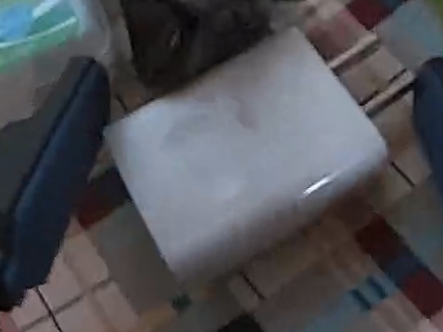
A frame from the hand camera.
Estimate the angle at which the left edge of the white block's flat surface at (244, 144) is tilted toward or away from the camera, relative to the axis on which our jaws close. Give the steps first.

Normal (right, down, forward): (-0.17, -0.23, -0.96)
Line between the fingertips: (1.00, 0.01, -0.05)
Result: away by 7°

